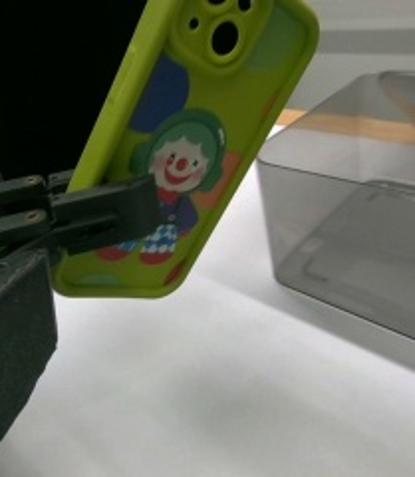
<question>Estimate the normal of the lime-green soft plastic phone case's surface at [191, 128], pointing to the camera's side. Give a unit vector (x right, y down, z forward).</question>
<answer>[0.51, 0.58, -0.64]</answer>
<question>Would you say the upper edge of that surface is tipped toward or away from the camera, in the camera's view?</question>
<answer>toward</answer>
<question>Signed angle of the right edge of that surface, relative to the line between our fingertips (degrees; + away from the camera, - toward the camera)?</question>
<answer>31</answer>
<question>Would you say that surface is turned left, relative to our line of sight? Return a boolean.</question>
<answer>false</answer>
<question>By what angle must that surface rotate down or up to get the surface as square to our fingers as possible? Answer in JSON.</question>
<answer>{"turn": "up", "degrees": 24}</answer>
